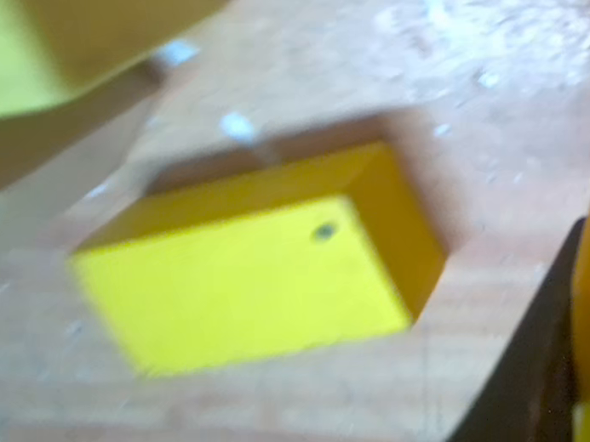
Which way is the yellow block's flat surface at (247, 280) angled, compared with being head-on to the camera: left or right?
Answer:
left
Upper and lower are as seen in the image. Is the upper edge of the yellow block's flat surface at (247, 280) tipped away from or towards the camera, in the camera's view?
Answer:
towards the camera
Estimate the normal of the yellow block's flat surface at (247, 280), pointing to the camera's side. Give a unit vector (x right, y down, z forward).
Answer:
[-0.53, 0.62, -0.58]
